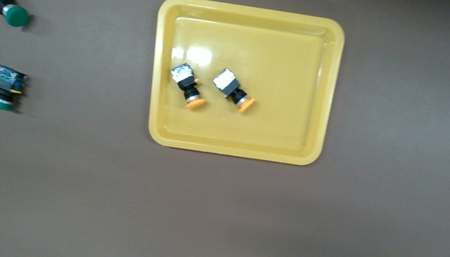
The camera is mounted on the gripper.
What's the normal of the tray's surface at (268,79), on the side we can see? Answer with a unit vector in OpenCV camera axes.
[-0.02, 0.06, -1.00]
